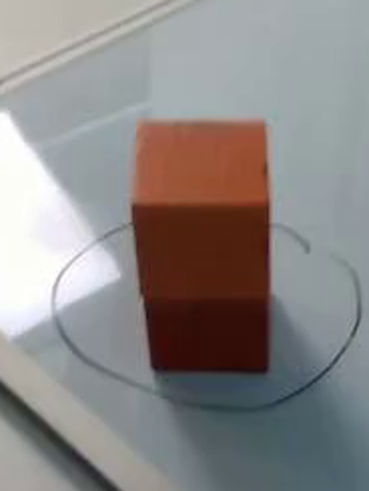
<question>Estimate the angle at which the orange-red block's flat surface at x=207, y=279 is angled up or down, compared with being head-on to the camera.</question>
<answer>47° down.</answer>
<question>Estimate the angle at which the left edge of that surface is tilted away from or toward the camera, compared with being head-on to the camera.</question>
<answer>1° away.</answer>
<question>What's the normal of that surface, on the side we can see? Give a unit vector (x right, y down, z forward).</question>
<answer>(-0.03, 0.71, -0.70)</answer>
